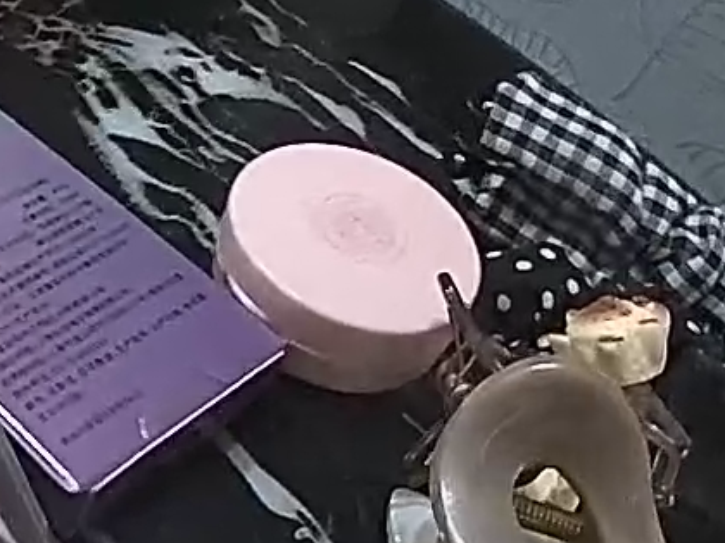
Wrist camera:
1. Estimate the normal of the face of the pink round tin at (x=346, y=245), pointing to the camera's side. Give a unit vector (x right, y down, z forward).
x=0.31, y=-0.68, z=-0.66
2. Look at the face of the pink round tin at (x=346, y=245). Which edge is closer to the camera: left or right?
left
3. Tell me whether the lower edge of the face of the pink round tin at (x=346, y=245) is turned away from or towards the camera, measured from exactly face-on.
towards
